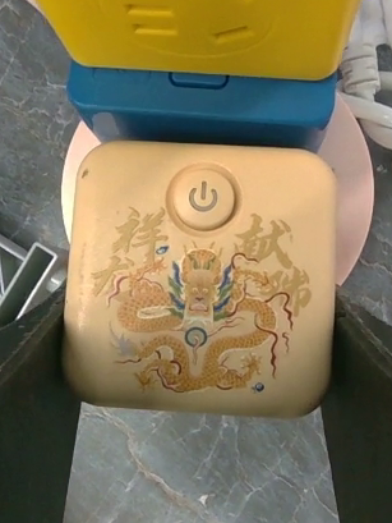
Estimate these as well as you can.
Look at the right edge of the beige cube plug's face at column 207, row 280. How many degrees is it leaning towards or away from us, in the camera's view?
Towards by 1°
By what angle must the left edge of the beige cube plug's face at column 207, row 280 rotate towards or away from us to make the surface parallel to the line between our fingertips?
Turn it towards us by 1°
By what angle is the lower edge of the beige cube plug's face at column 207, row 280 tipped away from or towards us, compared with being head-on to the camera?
0°
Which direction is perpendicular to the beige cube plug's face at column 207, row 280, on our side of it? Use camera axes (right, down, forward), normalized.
[-0.04, -0.04, -1.00]
